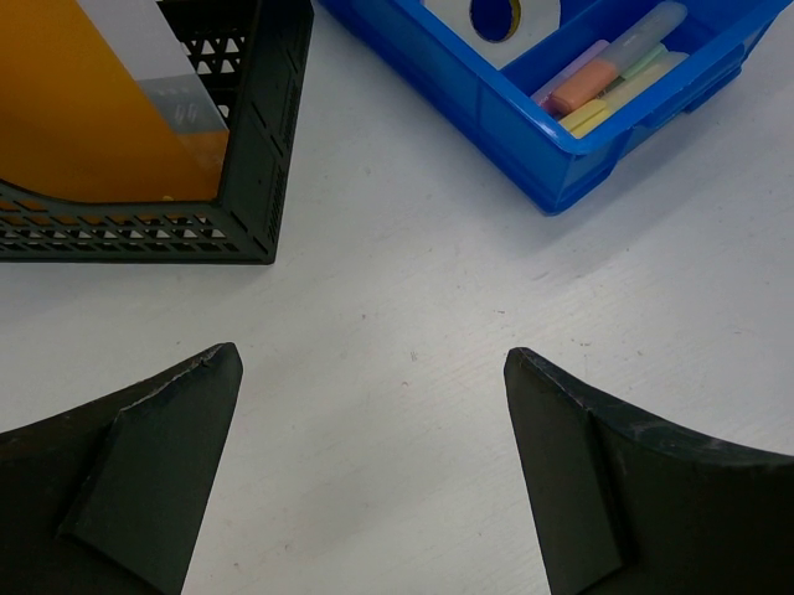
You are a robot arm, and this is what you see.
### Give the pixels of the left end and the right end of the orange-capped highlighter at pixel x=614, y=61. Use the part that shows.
x=553, y=108 and x=685, y=6

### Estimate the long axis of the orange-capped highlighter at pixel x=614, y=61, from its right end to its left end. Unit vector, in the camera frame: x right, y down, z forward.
[-0.77, 0.62, -0.15]

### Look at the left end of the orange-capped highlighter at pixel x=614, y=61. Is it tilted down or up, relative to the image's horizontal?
Down

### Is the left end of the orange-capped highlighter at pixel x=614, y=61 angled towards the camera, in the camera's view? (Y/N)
Y

